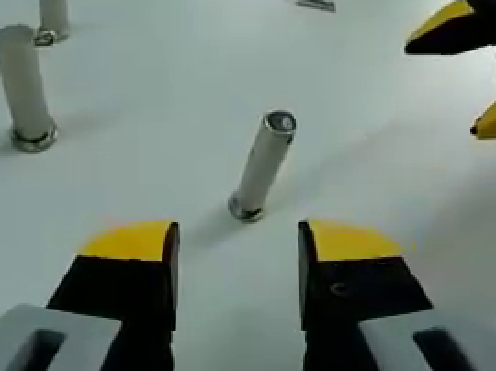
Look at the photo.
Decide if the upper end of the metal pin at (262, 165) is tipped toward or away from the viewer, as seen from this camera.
Toward
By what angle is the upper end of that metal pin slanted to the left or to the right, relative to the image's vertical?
22° right
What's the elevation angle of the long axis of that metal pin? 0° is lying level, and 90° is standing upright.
89°
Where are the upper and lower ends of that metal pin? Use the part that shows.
(283, 110) and (240, 220)
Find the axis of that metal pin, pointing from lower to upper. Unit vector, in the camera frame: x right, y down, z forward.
x=0.21, y=-0.57, z=-0.79
